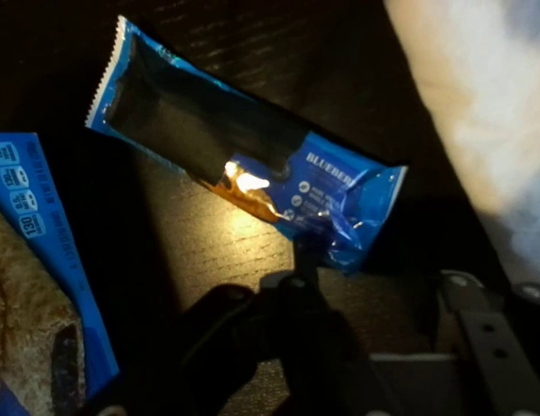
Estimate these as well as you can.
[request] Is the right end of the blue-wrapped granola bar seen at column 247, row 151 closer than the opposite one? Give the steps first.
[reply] Ends: right column 387, row 223; left column 91, row 71
Axis, left to right (right, down, forward): (0.83, 0.46, -0.31)
Result: yes
